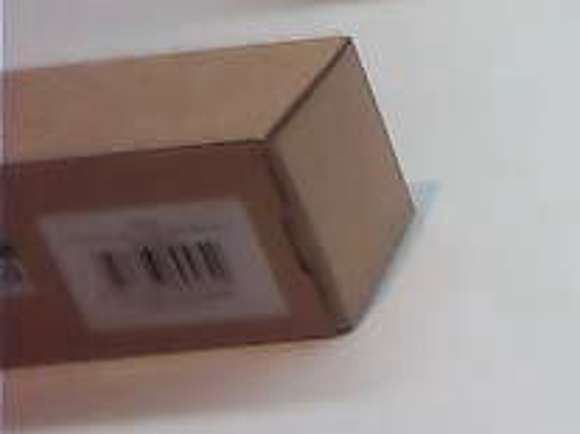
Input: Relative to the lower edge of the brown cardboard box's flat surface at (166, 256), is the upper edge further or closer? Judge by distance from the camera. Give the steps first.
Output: Normal (right, down, forward): [-0.37, 0.52, -0.77]
Result: Closer
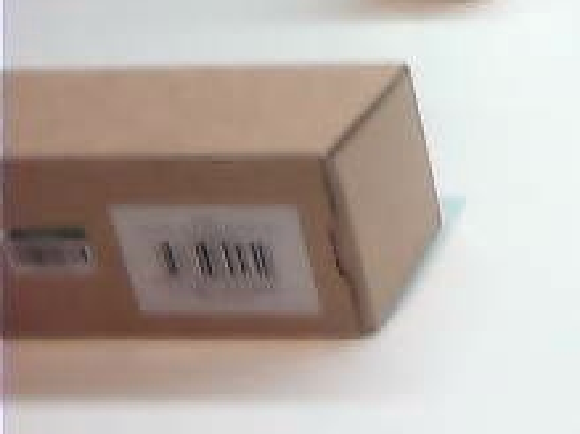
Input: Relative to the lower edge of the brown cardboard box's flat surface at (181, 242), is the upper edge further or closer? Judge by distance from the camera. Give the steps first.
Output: Normal (right, down, forward): [-0.42, 0.50, -0.75]
Result: Closer
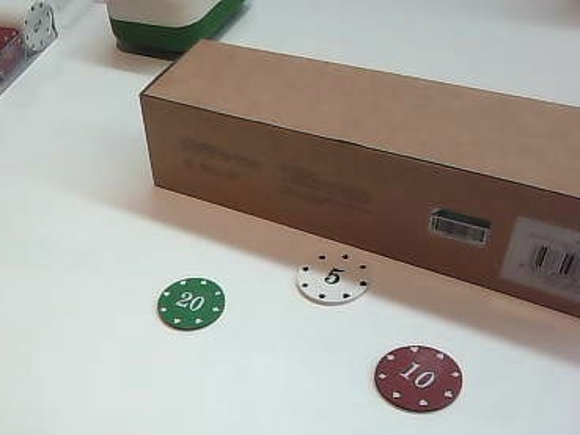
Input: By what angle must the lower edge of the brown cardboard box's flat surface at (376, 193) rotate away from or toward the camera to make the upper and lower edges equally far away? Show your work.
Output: Normal (right, down, forward): [-0.47, 0.56, -0.68]
Result: Turn it 36° toward the camera
